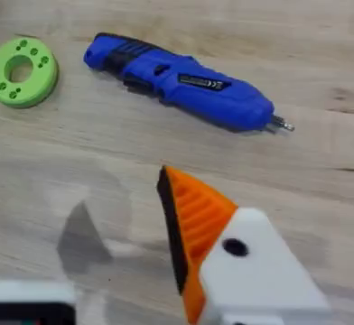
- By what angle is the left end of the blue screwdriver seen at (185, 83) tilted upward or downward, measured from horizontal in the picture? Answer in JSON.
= {"direction": "up", "degrees": 24}
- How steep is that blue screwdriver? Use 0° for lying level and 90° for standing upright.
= 2°
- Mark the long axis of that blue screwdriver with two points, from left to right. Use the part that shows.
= (89, 41) and (293, 130)
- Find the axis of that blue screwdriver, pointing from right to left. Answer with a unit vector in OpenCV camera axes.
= x=-0.88, y=-0.48, z=0.05
